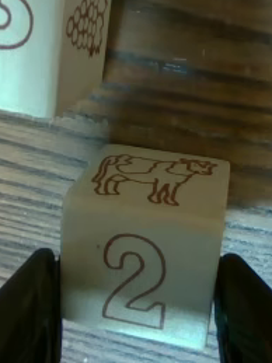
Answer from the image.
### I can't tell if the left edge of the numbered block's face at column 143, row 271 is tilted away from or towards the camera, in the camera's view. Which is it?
away from the camera

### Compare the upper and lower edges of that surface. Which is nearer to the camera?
the upper edge

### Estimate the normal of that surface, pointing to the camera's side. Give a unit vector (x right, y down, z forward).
[-0.18, 0.32, -0.93]

